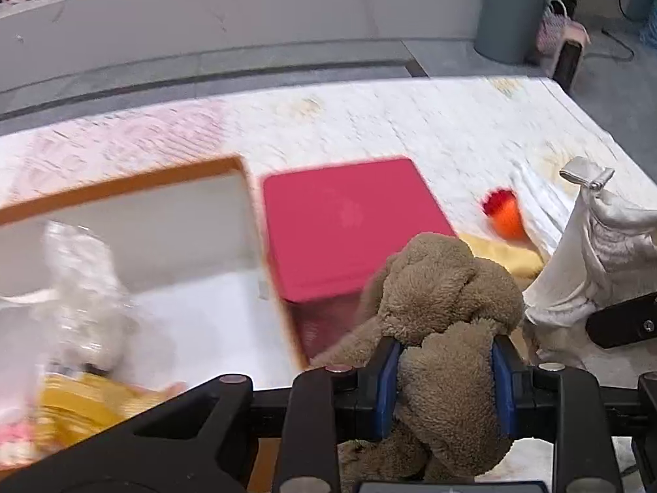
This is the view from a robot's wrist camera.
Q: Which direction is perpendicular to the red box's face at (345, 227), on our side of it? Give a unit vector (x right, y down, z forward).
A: x=0.00, y=-0.69, z=-0.72
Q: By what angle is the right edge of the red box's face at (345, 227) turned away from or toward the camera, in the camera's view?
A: 3 degrees away from the camera
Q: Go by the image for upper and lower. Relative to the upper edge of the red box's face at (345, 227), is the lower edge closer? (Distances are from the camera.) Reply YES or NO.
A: YES
